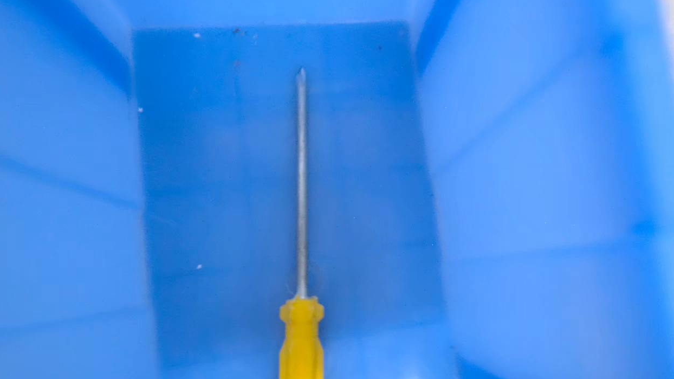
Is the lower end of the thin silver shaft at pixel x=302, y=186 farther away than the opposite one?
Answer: no
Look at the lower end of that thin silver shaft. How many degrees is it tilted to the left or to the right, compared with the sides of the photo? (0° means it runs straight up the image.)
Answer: 0°
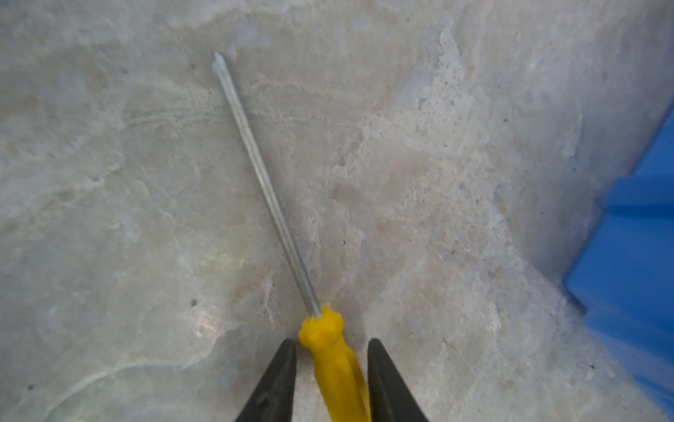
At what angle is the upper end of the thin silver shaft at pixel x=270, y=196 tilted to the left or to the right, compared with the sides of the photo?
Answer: 21° to the left
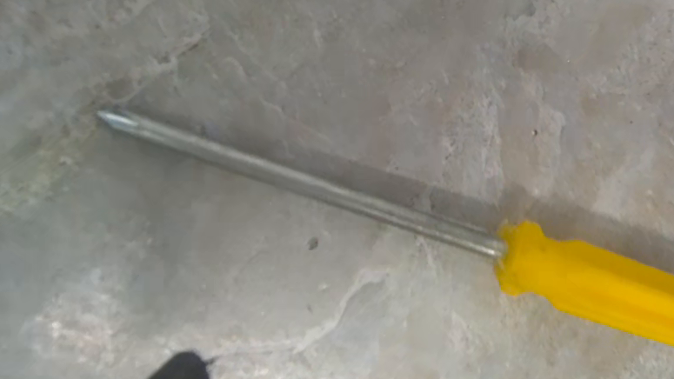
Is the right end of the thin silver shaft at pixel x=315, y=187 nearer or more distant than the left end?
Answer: more distant
